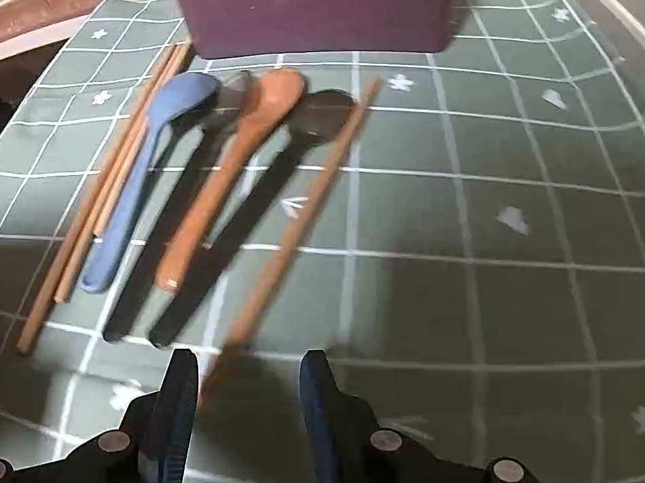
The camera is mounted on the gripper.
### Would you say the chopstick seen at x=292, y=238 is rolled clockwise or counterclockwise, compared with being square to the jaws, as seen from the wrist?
clockwise

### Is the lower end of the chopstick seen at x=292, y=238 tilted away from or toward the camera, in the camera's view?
toward

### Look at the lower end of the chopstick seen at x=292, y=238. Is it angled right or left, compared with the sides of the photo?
left

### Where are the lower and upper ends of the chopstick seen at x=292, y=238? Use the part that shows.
x=204, y=398 and x=377, y=76

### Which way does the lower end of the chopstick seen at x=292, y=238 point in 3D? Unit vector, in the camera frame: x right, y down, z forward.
x=-0.38, y=0.77, z=-0.51

